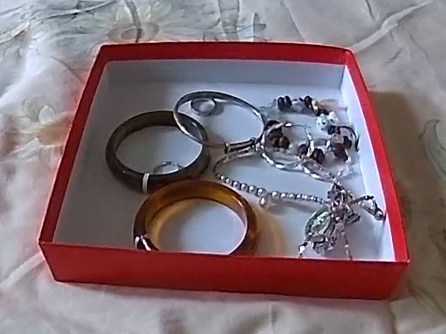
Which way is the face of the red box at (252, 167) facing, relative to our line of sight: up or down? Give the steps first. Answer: Normal (right, down, forward): x=0.01, y=-0.70, z=-0.71
Result: up
